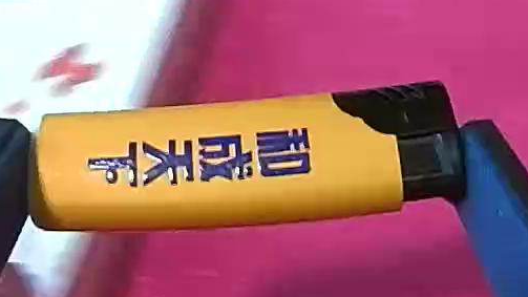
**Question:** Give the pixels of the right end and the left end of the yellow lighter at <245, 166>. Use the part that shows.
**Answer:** <460, 139> and <28, 176>

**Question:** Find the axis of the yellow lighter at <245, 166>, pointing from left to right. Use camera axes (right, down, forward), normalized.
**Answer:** [0.99, -0.09, 0.05]

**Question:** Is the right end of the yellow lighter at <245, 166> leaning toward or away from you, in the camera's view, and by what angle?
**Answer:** 1° away

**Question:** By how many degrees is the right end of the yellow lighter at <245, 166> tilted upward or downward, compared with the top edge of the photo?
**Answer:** 5° up

